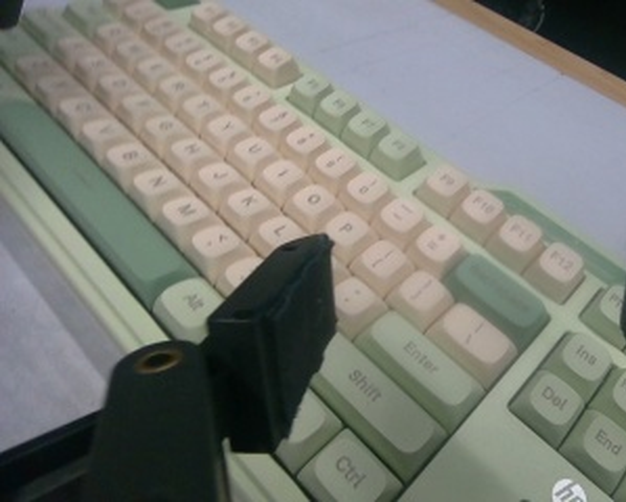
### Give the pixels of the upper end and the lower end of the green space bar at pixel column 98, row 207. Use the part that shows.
column 3, row 102 and column 173, row 291

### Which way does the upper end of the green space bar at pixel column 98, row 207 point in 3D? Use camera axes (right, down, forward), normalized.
x=-0.63, y=-0.60, z=0.50

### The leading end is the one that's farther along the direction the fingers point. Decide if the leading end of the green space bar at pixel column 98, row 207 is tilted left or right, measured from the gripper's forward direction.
Left.

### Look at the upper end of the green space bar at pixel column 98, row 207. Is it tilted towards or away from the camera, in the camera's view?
Away.

